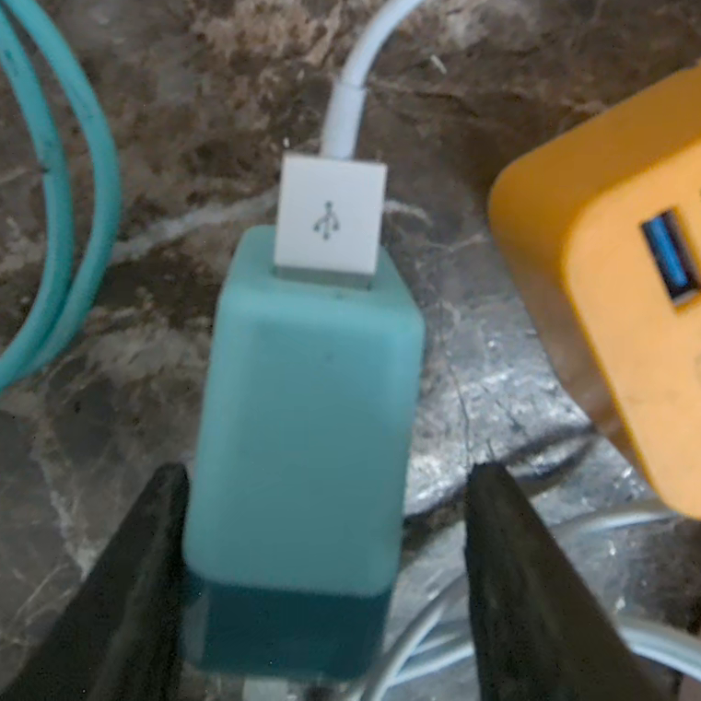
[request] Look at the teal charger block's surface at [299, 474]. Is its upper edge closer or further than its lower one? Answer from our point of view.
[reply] Closer.
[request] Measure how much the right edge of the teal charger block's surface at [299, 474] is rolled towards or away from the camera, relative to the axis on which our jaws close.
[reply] 1 deg away from the camera.
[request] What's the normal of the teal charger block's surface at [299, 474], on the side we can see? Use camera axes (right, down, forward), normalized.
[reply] [0.06, 0.31, -0.95]
